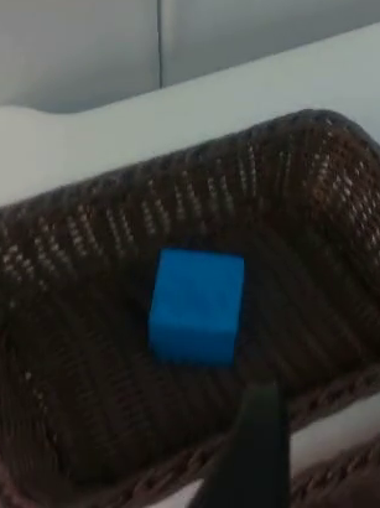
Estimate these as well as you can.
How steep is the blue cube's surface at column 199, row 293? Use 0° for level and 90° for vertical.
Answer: 1 degree
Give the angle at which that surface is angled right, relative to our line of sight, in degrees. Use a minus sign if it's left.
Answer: 1
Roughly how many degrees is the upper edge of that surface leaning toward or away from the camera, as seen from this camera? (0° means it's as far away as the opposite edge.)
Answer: 28 degrees away from the camera
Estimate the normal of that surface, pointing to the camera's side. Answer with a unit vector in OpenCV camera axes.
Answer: (0.01, -0.52, -0.86)
